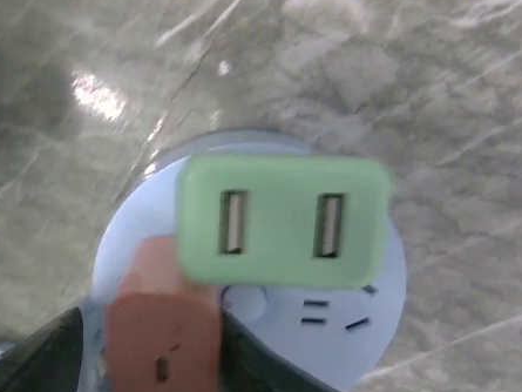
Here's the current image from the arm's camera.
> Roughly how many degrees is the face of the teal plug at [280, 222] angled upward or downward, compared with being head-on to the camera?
down by 15°
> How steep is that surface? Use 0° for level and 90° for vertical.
9°
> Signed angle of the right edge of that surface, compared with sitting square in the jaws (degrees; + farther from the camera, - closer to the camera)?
-9
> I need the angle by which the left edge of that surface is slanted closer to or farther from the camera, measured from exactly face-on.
closer by 5°
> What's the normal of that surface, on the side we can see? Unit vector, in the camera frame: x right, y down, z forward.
(0.04, 0.20, -0.98)
